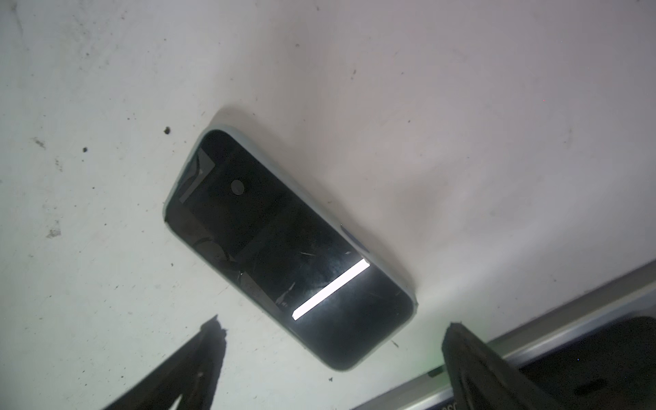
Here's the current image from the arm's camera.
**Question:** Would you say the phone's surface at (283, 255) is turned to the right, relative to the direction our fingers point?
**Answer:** no

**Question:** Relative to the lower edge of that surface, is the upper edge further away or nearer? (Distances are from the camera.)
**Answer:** nearer

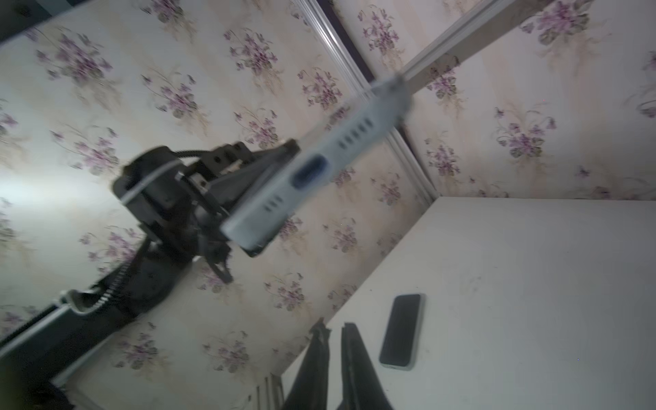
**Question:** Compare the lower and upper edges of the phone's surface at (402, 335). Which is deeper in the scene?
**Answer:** the upper edge

